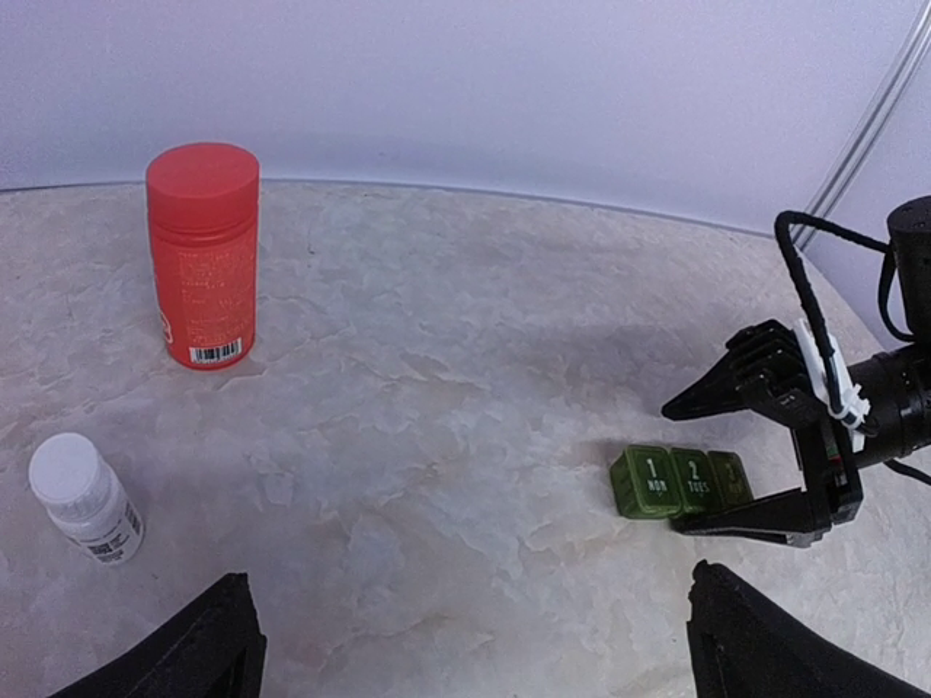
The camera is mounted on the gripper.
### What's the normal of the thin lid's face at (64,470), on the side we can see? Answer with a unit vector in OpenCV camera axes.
x=0.33, y=-0.62, z=-0.71

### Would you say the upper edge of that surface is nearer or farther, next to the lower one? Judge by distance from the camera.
Farther.

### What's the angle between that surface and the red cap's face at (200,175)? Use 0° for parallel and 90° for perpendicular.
4 degrees.

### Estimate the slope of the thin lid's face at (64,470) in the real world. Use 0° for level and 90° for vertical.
4 degrees.

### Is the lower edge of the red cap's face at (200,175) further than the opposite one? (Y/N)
N

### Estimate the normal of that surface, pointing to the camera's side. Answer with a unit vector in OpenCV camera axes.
x=0.27, y=-0.65, z=-0.71

